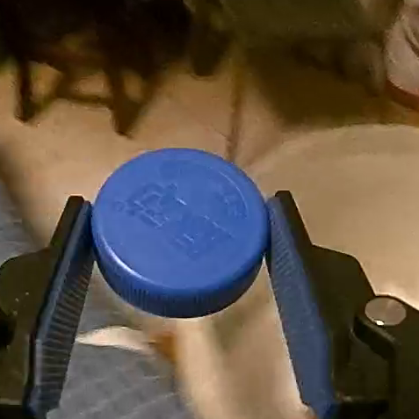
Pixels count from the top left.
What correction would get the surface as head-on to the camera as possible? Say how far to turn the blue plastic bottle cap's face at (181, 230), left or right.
Turn it 1° left.

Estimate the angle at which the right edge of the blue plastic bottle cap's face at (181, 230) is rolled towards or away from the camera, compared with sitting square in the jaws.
0°.

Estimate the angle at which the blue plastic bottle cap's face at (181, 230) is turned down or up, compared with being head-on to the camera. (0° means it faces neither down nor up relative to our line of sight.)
32° up.

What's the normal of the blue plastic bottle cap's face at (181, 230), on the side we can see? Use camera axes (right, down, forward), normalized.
[0.05, -0.57, -0.82]

